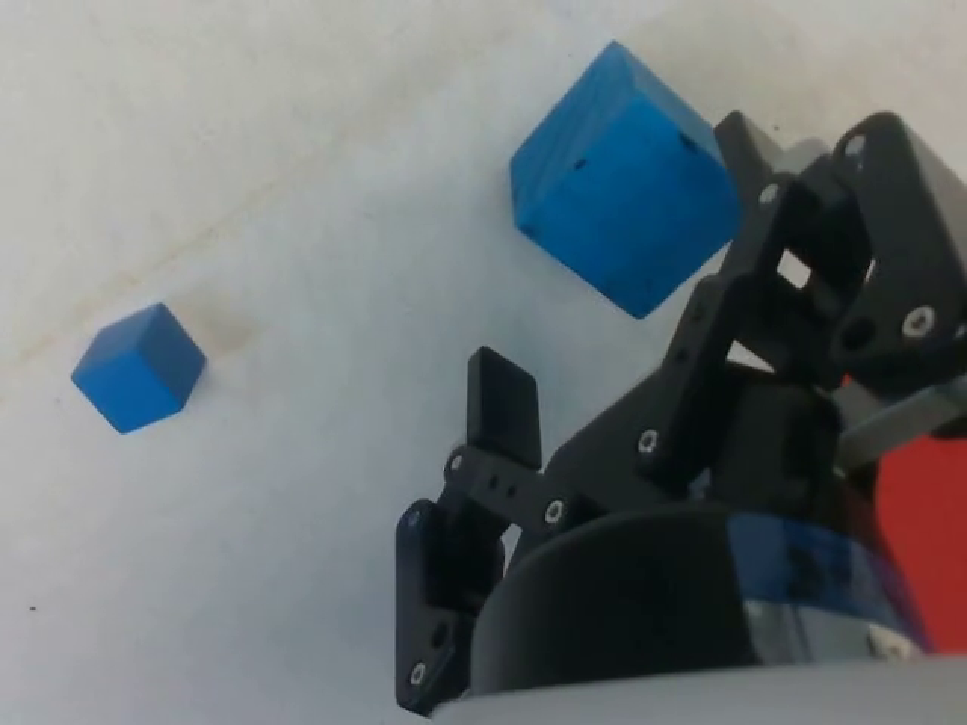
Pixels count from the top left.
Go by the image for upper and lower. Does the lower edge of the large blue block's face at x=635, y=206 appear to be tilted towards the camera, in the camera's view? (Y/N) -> N
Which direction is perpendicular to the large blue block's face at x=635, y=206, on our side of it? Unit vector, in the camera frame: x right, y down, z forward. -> [-0.07, 0.60, -0.80]
